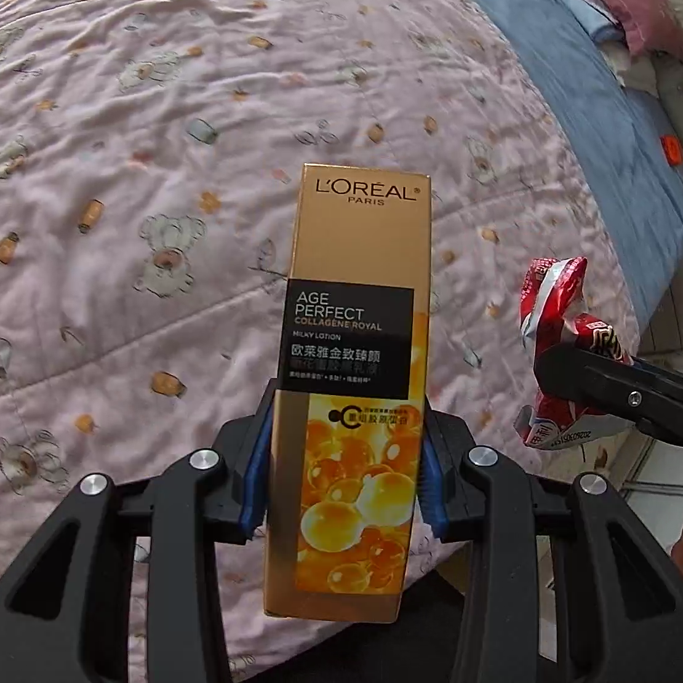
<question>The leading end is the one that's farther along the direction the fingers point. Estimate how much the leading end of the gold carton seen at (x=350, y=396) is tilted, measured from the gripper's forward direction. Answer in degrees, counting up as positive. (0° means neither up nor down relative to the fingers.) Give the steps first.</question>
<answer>Ends: upper (x=360, y=166); lower (x=336, y=621)
Axis, lower to upper (right, down, forward): [0.05, -1.00, 0.06]
Fingers: [-0.01, -0.38, 0.92]
Result: 64</answer>
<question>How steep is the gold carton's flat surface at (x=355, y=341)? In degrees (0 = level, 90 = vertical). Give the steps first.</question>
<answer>Normal (right, down, forward): [0.00, -0.09, -1.00]
Up: [0.39, -0.07, -0.92]
Result: 23°</answer>
